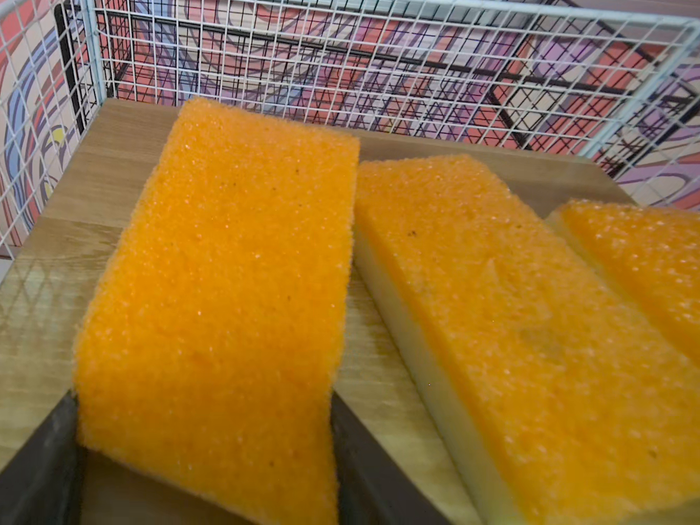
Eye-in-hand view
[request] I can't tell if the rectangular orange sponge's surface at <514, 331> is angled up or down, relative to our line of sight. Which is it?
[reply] up
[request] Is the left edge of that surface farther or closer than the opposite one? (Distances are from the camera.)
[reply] closer
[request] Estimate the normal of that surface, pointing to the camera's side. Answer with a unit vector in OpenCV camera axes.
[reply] x=0.32, y=-0.60, z=-0.73
